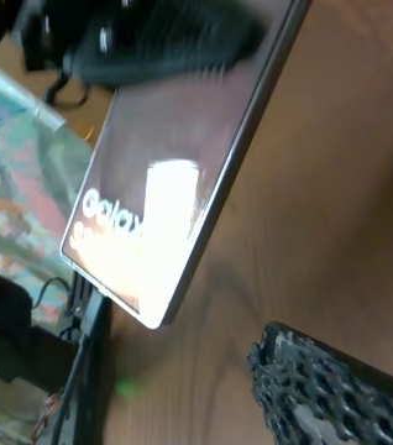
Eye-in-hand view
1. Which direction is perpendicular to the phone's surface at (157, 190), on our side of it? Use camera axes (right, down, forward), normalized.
[-0.60, -0.15, -0.79]
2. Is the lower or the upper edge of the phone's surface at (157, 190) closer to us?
The lower edge.
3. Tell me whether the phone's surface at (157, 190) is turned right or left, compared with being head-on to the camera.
Left.
